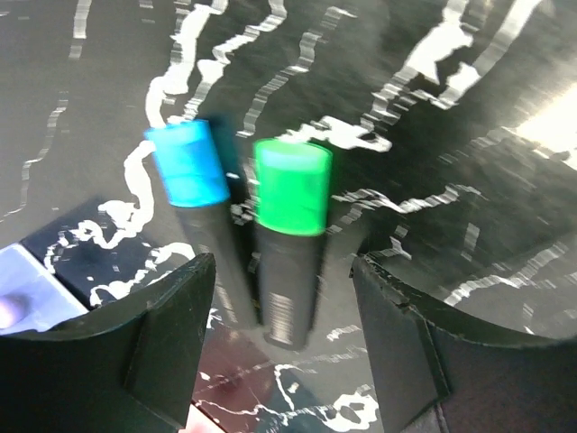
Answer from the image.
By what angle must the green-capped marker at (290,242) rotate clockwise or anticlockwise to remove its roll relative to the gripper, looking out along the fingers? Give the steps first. Ends: upper (295,139); lower (285,349)
Axis, lower to upper (right, down, forward): (0.04, -0.85, -0.53)
Fingers: (0.01, -0.76, 0.66)
Result: turn it anticlockwise by 1°
